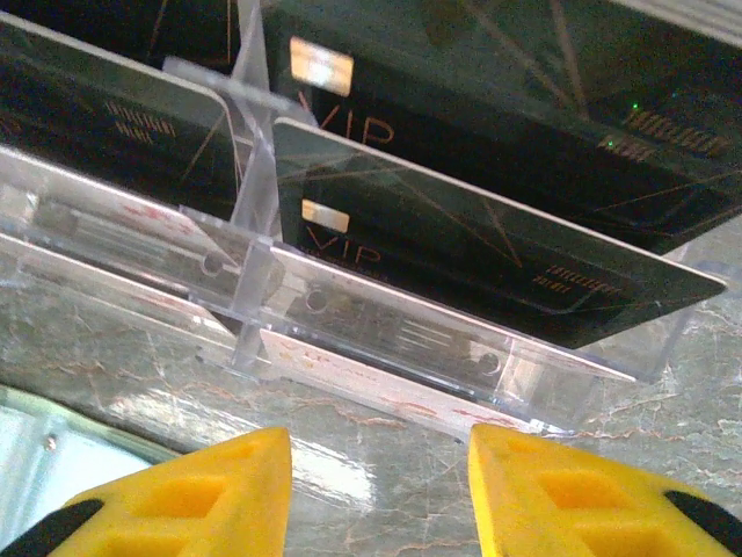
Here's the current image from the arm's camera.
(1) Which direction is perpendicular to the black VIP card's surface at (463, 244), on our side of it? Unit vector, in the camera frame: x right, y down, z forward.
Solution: x=-0.31, y=0.88, z=-0.35
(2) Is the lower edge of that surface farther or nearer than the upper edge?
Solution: Farther.
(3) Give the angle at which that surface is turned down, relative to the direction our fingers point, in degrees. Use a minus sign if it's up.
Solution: 42
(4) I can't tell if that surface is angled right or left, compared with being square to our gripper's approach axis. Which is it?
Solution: Left.
